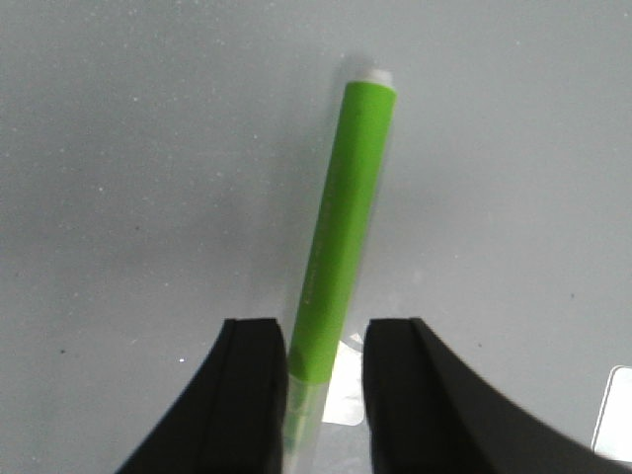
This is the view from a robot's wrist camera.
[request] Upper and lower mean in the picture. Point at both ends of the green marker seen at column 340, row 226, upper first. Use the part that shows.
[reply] column 375, row 69 and column 306, row 383
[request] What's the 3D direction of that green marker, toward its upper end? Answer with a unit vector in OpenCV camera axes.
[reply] x=0.21, y=-0.97, z=-0.11
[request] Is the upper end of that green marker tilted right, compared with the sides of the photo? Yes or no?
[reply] Yes
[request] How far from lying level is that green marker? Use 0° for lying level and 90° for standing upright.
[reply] 2 degrees
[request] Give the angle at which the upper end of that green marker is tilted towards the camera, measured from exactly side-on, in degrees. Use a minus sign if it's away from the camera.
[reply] 5
